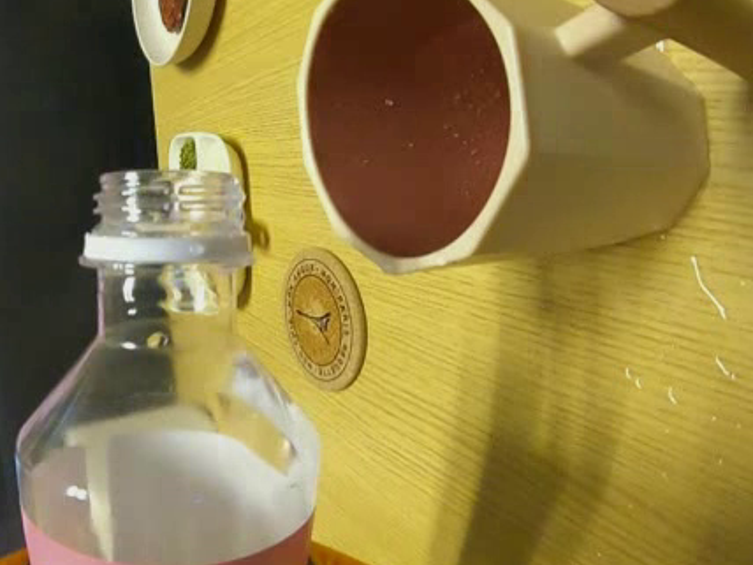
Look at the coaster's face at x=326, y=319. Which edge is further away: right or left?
The left edge

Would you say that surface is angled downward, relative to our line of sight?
Yes

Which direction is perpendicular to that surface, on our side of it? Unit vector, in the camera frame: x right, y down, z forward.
[-0.84, 0.09, -0.54]

